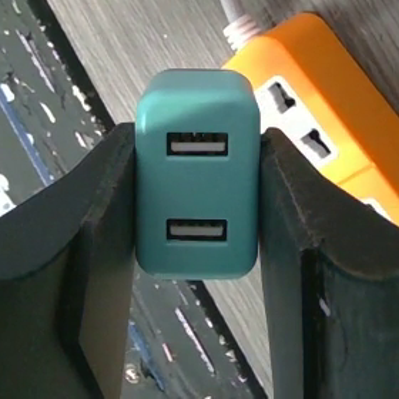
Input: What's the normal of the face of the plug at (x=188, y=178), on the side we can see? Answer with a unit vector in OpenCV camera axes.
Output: (-0.02, 0.30, -0.95)
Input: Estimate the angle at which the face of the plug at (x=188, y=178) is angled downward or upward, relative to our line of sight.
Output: downward by 16°
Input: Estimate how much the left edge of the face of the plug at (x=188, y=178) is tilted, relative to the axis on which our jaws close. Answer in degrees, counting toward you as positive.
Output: 0
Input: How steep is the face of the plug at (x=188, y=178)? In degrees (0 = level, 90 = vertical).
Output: 37°
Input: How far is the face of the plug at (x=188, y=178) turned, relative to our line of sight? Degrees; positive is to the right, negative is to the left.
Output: -2
